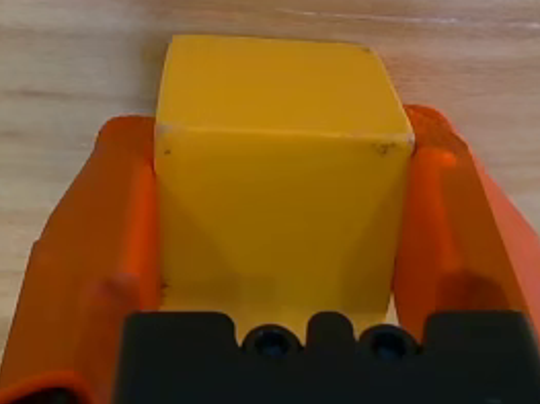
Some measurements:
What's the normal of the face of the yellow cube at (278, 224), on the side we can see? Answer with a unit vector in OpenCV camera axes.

[0.04, 0.56, -0.83]

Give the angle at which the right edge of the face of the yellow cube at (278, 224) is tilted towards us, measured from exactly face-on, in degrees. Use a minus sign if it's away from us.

-3

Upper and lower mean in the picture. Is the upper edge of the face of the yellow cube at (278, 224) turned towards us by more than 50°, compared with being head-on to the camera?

No.

